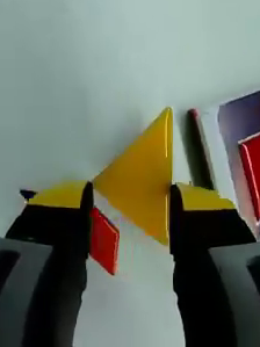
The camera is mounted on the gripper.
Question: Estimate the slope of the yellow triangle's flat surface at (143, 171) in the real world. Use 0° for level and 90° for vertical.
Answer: 2°

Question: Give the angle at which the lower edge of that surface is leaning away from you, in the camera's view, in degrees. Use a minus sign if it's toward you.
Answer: 11

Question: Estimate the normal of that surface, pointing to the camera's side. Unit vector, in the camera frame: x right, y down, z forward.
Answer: [-0.03, 0.20, -0.98]

